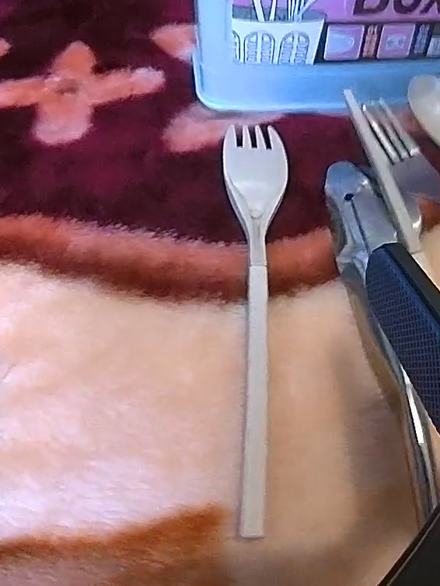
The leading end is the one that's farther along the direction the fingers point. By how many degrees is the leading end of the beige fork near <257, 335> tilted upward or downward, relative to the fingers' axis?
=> 24 deg upward
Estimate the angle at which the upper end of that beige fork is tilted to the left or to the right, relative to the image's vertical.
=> 1 deg to the right
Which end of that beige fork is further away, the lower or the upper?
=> the upper end
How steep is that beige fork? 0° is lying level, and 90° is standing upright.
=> 3 deg
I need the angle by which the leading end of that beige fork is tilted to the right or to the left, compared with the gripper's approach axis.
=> 7 deg to the right
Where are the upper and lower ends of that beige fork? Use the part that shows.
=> <253, 125> and <249, 539>
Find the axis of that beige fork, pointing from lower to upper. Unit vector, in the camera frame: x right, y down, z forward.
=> (0.04, -0.87, 0.49)
